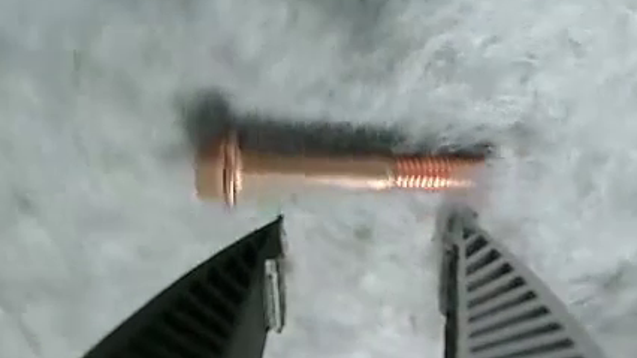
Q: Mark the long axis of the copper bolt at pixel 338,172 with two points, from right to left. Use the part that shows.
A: 483,175 and 196,170
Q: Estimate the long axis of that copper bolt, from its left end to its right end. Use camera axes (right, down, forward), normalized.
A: [1.00, 0.02, -0.02]
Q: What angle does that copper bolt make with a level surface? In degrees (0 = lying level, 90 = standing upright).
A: 1°
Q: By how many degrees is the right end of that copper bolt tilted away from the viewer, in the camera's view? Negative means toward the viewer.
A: 0
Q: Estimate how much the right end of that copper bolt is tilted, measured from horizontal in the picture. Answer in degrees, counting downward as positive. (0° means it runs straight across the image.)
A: 1
